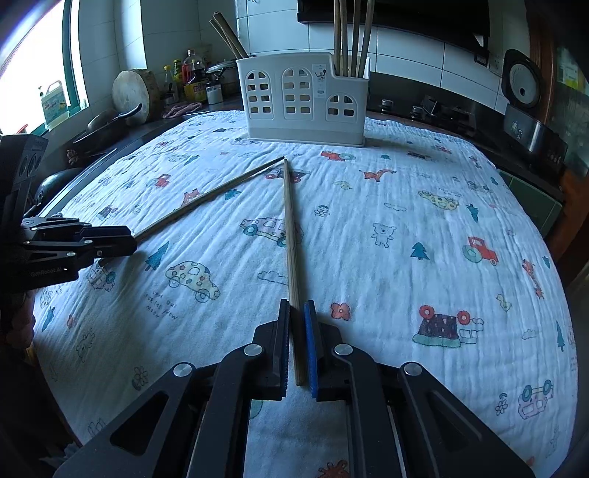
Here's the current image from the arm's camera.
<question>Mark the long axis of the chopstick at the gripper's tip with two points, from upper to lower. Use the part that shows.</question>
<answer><284, 159> and <302, 385></answer>
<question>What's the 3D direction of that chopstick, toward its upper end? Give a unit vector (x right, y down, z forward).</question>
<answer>(-0.06, -0.70, 0.71)</answer>
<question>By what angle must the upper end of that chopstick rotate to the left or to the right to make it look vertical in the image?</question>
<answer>Turn it 4° to the right.</answer>
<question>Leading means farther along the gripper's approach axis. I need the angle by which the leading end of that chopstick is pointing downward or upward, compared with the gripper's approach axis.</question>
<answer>33° upward.</answer>
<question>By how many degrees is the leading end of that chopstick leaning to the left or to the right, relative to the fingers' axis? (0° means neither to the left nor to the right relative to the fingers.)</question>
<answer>4° to the left.</answer>
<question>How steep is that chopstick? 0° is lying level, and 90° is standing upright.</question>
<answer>1°.</answer>
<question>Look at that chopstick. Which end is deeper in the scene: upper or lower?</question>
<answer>The upper end.</answer>
